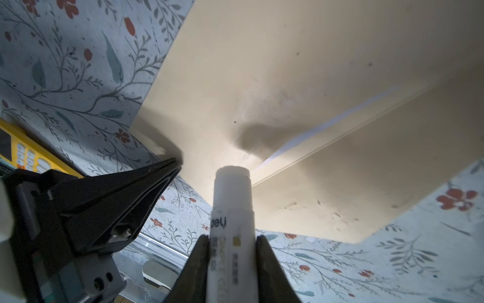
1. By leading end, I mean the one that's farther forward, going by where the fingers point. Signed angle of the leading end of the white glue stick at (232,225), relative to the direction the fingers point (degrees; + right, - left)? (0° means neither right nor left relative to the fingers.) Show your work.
Ends: upper (232,166); lower (232,302)
Axis, lower to upper (right, down, forward): x=-0.03, y=-0.83, z=0.56
Fingers: x=-0.06, y=-0.47, z=0.88
Result: 0
